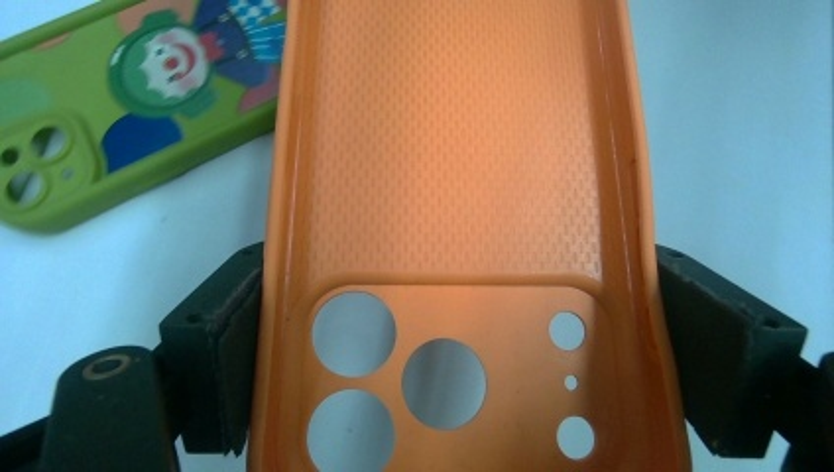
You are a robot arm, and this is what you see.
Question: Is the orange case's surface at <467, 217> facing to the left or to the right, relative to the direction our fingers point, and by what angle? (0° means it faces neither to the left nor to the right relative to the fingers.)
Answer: right by 2°

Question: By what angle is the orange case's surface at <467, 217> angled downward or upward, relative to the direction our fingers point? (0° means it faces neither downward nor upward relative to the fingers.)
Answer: up by 30°

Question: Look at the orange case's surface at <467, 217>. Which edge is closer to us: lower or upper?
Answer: lower

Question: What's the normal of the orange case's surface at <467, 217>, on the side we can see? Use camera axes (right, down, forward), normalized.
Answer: x=0.03, y=-0.21, z=-0.98

